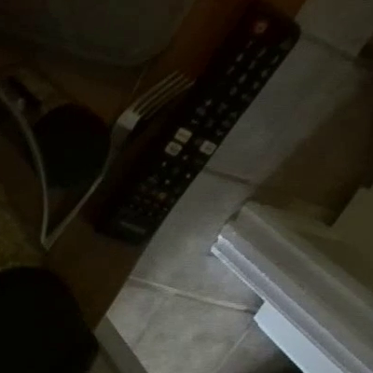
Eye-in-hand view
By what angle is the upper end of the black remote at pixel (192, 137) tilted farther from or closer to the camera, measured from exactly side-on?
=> 7° closer.
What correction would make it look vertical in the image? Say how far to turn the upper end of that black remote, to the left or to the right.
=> Turn it 36° left.
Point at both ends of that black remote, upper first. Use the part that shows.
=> (283, 13) and (114, 242)
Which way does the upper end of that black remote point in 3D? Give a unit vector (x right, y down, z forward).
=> (0.56, -0.81, -0.17)
